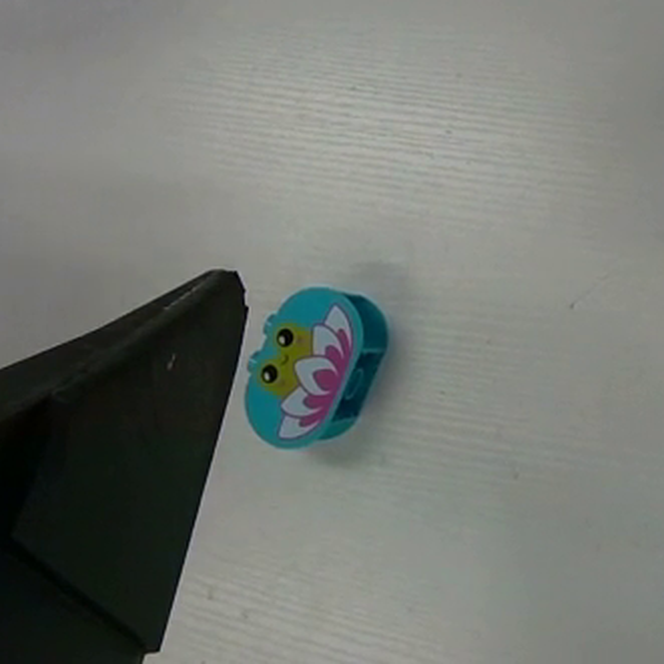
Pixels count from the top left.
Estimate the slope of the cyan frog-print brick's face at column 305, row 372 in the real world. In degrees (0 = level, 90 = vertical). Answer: 0°.
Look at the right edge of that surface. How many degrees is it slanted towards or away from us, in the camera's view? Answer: Towards by 24°.
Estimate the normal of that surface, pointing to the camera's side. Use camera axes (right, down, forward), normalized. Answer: x=-0.37, y=-0.01, z=-0.93
